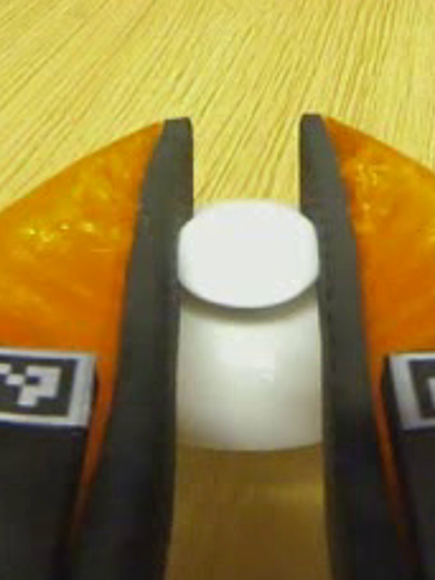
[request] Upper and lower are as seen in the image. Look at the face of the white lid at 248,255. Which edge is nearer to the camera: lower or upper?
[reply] the lower edge
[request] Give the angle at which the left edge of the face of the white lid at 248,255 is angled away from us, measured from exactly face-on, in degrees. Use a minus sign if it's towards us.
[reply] 3
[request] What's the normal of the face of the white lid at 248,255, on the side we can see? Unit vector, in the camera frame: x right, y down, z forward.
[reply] x=-0.06, y=-0.58, z=-0.82
